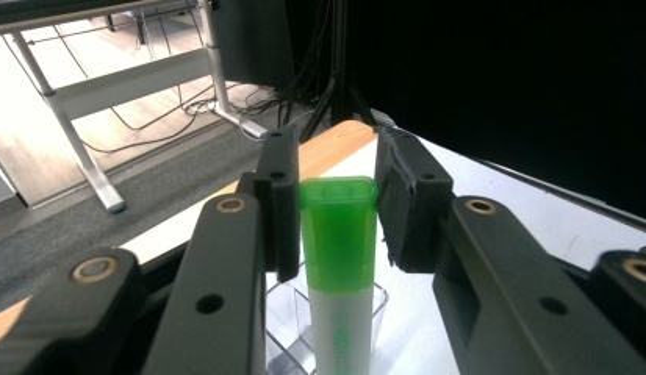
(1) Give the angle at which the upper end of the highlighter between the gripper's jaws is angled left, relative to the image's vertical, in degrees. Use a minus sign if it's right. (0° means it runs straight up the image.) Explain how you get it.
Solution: Ends: upper <338, 176>; lower <343, 374>
Result: 1
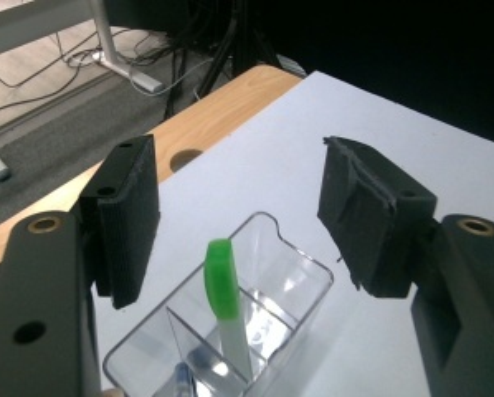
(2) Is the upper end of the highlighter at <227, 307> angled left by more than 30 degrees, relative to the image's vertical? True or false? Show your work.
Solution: Ends: upper <211, 240>; lower <246, 381>
Result: False
